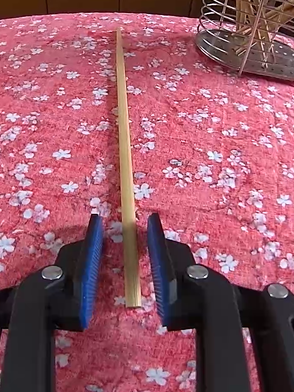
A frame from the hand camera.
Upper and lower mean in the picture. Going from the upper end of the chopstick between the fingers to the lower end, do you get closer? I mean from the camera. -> Yep.
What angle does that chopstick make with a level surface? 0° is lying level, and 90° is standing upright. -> 0 deg.
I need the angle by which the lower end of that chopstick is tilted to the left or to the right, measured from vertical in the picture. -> To the right by 3 deg.
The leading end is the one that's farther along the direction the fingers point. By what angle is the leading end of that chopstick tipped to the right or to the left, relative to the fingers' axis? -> To the left by 3 deg.
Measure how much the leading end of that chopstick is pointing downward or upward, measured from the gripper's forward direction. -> Upward by 36 deg.
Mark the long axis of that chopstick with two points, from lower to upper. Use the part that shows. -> (133, 308) and (118, 29)
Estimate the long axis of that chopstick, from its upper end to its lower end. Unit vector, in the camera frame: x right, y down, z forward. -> [0.09, 0.86, -0.50]
